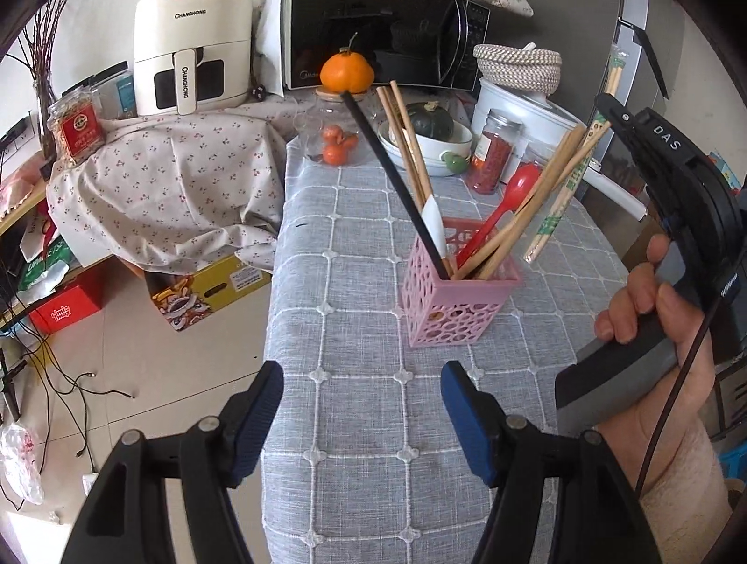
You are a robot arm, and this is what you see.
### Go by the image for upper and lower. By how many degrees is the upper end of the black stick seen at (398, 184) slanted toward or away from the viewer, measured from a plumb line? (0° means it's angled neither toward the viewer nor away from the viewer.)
Toward by 17 deg.

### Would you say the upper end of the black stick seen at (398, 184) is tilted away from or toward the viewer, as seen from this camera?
Toward.

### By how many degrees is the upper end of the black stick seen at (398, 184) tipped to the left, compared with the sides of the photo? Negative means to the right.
28

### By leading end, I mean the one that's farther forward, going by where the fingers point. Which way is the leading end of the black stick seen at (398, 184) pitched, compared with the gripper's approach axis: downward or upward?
Down.

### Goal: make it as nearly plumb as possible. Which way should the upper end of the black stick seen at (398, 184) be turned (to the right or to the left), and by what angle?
Turn it right by 30 deg.

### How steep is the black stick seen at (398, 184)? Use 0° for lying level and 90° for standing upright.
57 deg.

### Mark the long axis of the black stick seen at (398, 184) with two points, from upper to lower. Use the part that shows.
(343, 92) and (446, 280)

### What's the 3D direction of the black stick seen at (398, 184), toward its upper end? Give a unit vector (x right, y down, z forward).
(-0.42, -0.47, -0.77)

